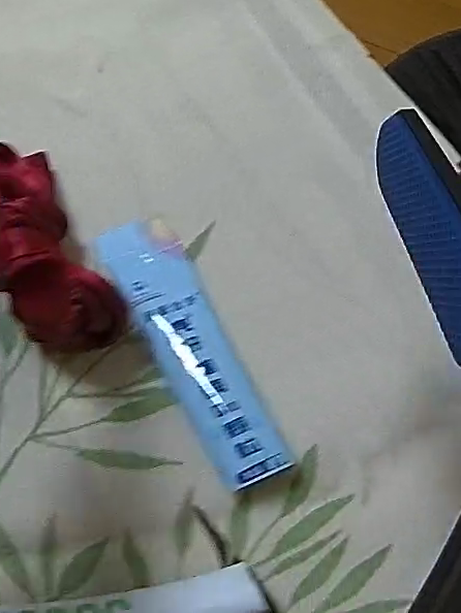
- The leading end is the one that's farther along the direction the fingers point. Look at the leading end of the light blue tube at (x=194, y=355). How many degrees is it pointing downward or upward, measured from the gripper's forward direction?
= 18 deg up
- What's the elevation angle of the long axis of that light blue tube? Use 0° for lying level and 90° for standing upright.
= 7 deg
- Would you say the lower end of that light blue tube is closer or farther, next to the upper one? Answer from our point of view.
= Closer
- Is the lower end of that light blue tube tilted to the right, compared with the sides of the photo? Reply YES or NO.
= YES
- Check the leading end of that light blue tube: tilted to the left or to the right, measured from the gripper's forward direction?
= Left
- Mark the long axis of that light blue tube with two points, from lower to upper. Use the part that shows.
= (x=267, y=481) and (x=125, y=222)
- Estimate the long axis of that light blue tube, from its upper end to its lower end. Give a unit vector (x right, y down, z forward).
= x=0.46, y=0.81, z=-0.36
